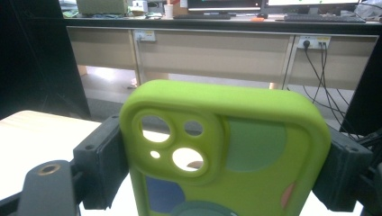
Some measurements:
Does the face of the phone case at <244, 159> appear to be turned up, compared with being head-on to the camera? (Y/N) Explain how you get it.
Normal (right, down, forward): (-0.17, 0.39, -0.90)
Result: N

